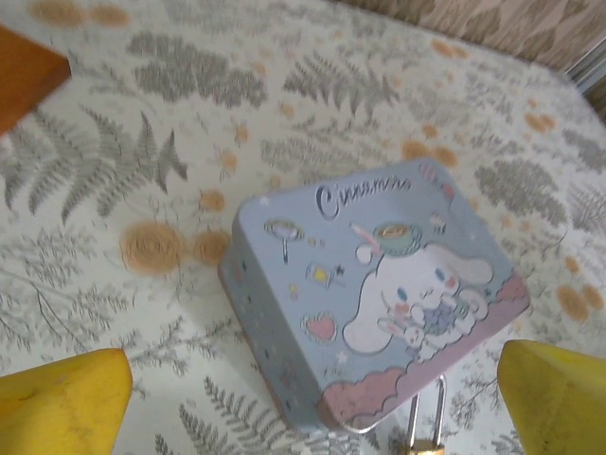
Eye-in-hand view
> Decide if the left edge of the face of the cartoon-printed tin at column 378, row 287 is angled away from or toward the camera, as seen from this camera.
toward the camera
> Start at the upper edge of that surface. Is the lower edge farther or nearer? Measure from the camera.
nearer
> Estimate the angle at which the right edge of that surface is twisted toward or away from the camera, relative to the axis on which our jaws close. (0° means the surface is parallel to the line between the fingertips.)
23° away from the camera
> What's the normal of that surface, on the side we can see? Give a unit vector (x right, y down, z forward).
x=0.36, y=-0.48, z=-0.80
